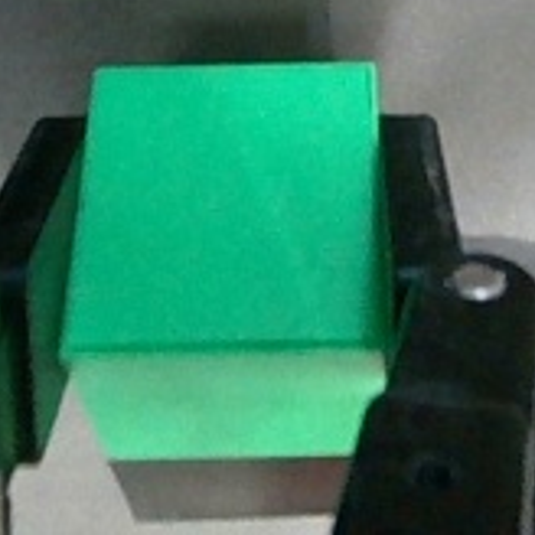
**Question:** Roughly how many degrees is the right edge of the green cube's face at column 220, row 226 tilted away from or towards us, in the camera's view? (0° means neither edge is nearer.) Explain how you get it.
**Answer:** Normal (right, down, forward): (-0.04, -0.39, -0.92)
Result: towards by 5°

